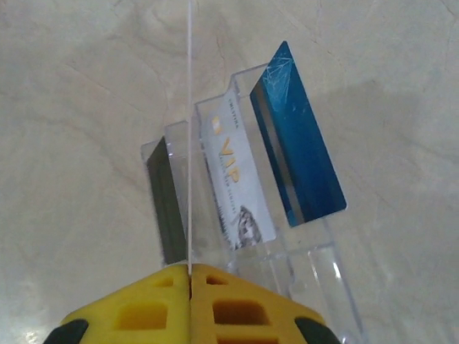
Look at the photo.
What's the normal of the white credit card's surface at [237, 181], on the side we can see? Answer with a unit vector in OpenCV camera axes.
[-0.85, 0.10, -0.52]
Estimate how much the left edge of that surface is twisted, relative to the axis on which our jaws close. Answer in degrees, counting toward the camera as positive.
-65
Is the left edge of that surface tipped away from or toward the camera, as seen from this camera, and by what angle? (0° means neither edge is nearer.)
58 degrees away from the camera
